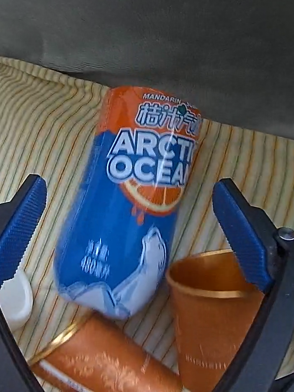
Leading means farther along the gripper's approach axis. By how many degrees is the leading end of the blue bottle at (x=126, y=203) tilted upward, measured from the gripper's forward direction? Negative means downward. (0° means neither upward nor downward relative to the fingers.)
57
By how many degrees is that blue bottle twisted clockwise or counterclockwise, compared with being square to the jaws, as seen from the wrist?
CW by 17°.
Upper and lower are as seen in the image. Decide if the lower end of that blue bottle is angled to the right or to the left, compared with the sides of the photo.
Left.
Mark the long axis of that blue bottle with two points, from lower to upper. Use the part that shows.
(x=95, y=315) and (x=154, y=89)
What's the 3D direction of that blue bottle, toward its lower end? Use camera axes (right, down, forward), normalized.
x=-0.24, y=0.97, z=-0.02
